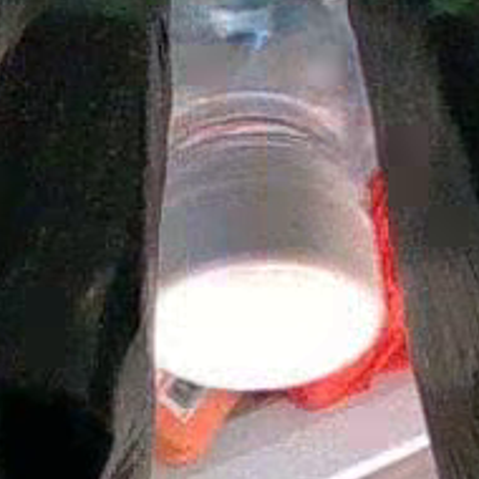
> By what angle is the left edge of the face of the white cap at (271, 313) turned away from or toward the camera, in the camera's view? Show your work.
Normal (right, down, forward): [-0.03, 0.72, -0.69]
Result: 0°.
